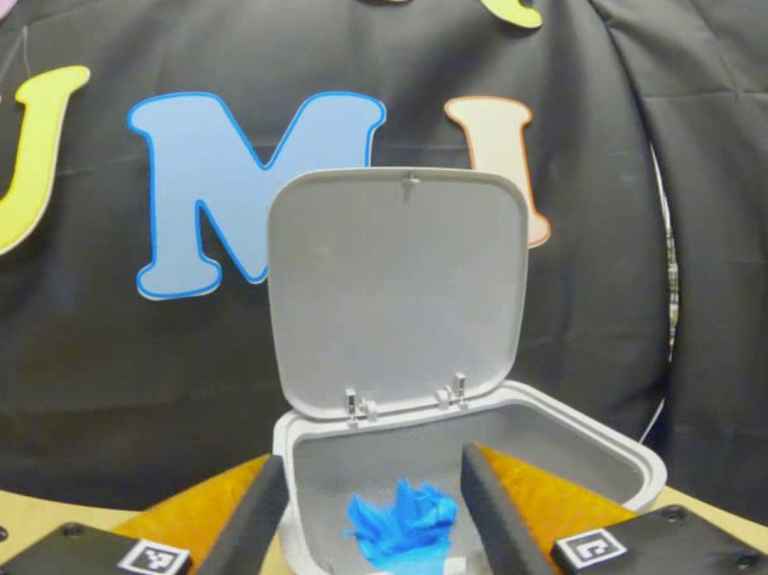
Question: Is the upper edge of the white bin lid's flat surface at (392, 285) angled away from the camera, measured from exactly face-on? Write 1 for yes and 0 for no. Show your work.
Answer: Normal (right, down, forward): (0.24, 0.24, -0.94)
Result: 0

